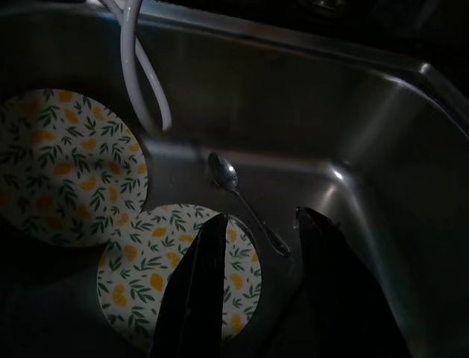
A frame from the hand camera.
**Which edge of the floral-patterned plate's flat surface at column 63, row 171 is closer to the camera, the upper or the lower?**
The lower edge.

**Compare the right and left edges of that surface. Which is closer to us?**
The left edge.

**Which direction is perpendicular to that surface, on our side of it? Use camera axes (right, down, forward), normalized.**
[0.78, -0.27, -0.56]

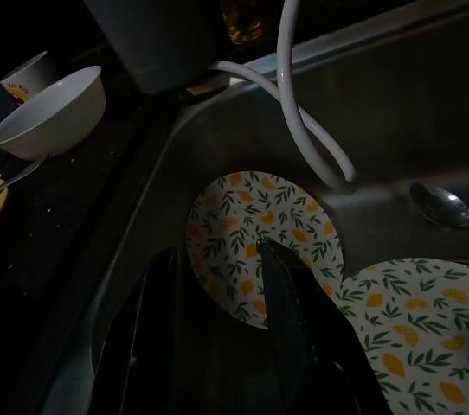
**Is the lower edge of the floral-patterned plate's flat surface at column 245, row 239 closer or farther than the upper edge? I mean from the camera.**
Closer.

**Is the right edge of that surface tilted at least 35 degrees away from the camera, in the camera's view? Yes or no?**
No.

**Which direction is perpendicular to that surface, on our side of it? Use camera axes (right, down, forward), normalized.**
[0.33, -0.45, -0.83]

